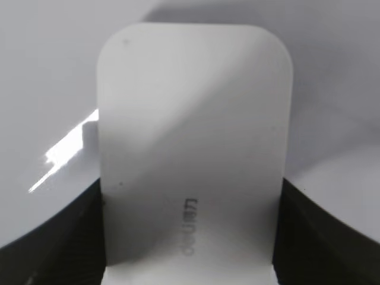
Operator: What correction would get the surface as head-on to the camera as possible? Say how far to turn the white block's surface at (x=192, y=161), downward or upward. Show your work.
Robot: Normal (right, down, forward): (-0.01, 0.22, -0.97)
Result: Turn it upward by 17°
